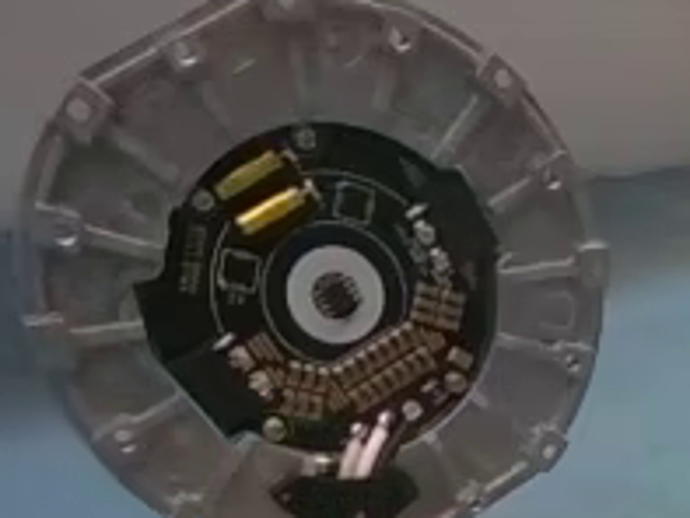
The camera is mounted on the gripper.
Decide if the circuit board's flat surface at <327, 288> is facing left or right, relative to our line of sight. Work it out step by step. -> Normal (right, down, forward): x=0.20, y=0.19, z=-0.96
Result: right
